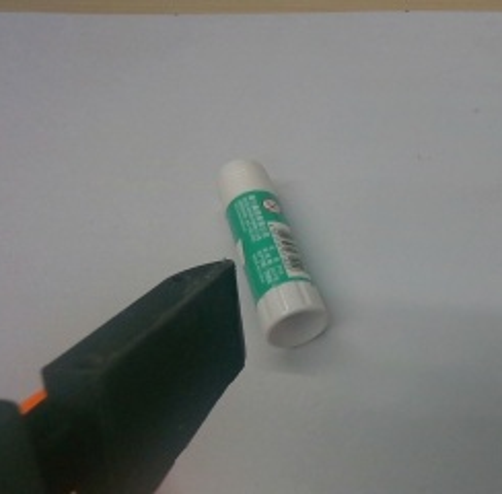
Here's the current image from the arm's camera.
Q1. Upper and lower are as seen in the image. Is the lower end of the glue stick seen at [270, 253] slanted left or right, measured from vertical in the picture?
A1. Right

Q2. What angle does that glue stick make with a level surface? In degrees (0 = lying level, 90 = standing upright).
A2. 1 deg

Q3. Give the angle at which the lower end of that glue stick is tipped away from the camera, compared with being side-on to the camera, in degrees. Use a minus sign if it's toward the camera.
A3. -42

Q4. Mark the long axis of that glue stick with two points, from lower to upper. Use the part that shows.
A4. [302, 344] and [237, 160]

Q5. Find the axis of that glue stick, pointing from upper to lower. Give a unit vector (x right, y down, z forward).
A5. [0.22, 0.71, -0.67]

